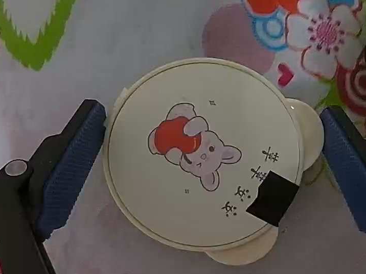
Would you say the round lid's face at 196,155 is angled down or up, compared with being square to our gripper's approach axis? Up
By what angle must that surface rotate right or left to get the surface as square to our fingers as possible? 0 degrees
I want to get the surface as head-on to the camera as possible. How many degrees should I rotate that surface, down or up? 0 degrees
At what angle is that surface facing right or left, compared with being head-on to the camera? Left by 2 degrees
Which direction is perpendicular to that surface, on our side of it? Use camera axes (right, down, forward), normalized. [-0.07, -0.05, -1.00]
